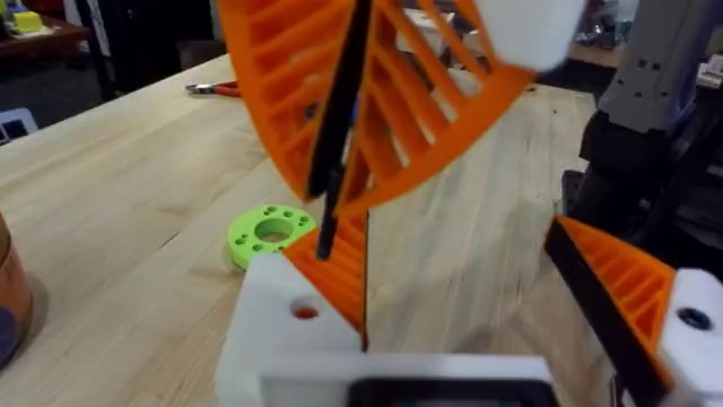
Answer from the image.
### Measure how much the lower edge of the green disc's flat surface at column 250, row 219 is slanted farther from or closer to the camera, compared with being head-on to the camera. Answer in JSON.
{"direction": "closer", "degrees": 52}

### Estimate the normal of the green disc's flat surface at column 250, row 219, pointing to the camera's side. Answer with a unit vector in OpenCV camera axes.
x=0.06, y=-0.81, z=-0.58

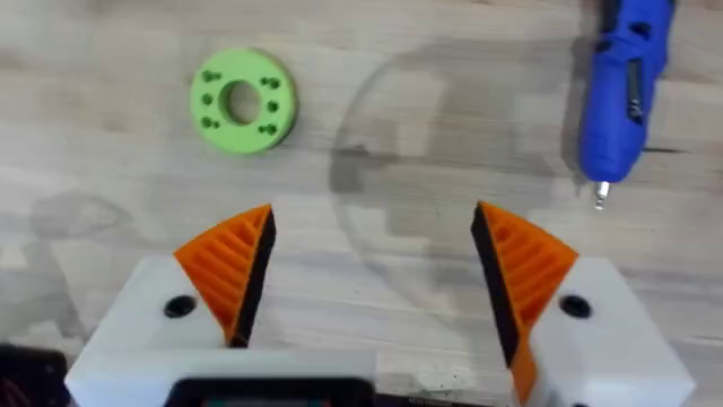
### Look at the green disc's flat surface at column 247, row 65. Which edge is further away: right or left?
Left

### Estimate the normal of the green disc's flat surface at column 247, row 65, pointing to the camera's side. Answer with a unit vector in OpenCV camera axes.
x=-0.09, y=0.23, z=-0.97

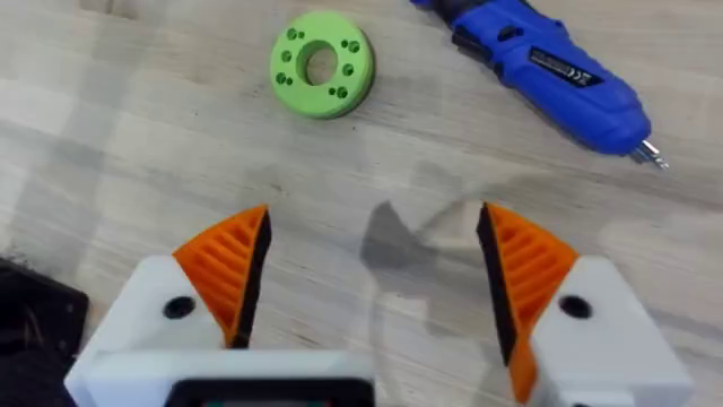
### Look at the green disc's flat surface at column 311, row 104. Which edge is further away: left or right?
Left

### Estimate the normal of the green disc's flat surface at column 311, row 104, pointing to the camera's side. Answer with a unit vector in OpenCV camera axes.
x=-0.27, y=0.02, z=-0.96

